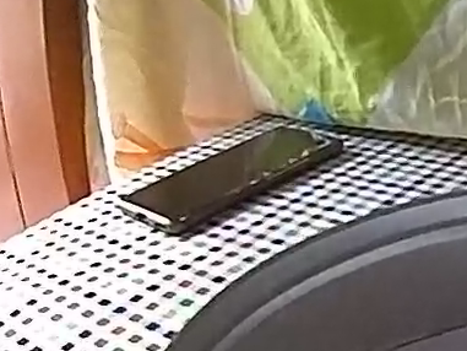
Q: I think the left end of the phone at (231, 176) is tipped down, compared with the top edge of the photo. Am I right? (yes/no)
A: Yes
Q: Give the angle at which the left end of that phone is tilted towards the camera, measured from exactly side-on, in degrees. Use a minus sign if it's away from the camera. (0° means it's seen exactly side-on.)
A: 32
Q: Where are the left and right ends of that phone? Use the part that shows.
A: (128, 226) and (336, 128)
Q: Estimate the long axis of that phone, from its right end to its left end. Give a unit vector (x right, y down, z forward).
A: [-0.79, 0.33, -0.51]
